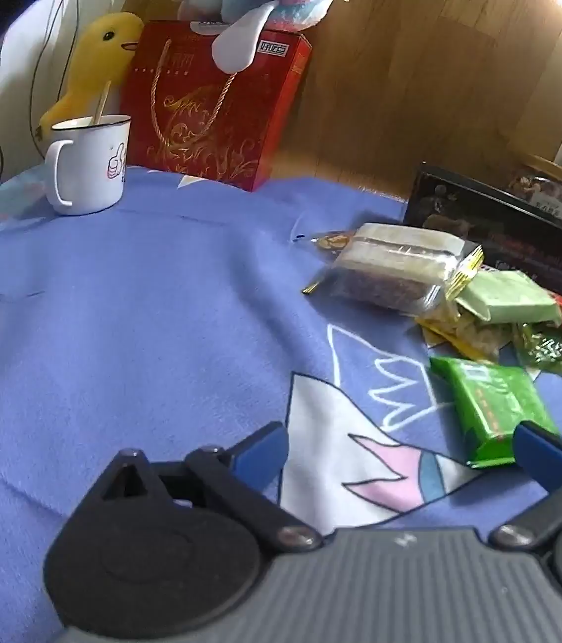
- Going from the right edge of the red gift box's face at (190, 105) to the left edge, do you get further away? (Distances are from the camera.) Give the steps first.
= Normal (right, down, forward): x=-0.09, y=0.55, z=-0.83
Result: yes
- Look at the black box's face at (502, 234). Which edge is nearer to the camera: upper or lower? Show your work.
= Normal (right, down, forward): x=-0.29, y=0.48, z=-0.83
Result: the upper edge
